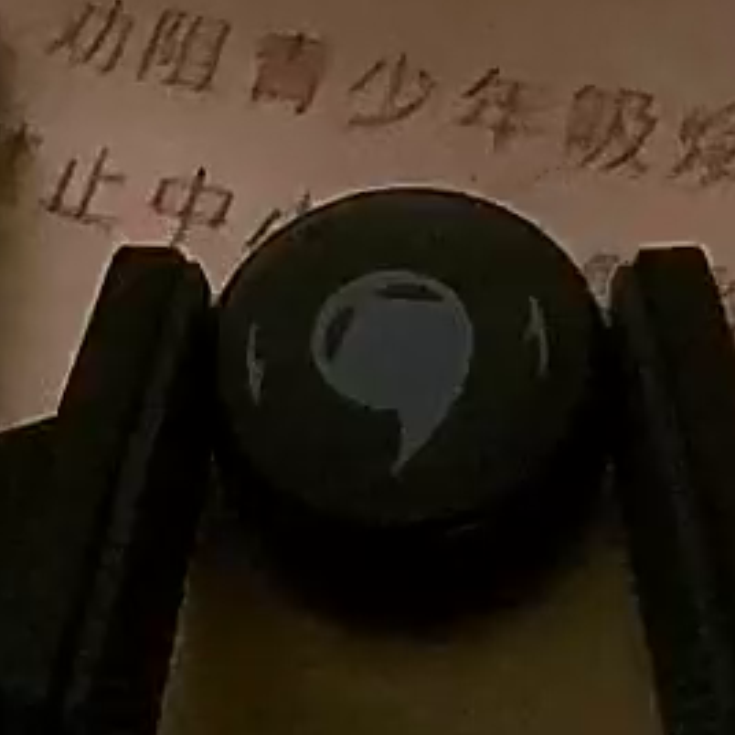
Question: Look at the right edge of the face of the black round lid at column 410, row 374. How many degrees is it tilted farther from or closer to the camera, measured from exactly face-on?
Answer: Closer to the camera by 3°.

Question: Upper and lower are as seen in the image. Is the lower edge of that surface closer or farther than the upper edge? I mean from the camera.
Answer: Closer.

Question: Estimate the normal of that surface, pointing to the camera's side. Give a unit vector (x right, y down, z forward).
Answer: [-0.07, -0.35, -0.93]

